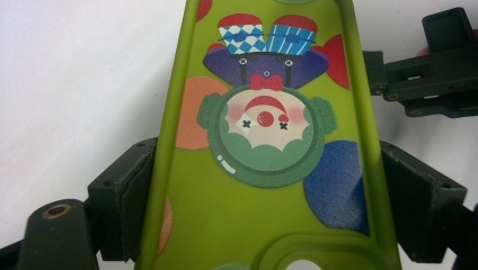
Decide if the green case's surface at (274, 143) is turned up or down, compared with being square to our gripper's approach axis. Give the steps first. Normal (right, down, forward): (-0.03, -0.39, -0.92)
Fingers: (0.00, -0.30, 0.95)
Result: up
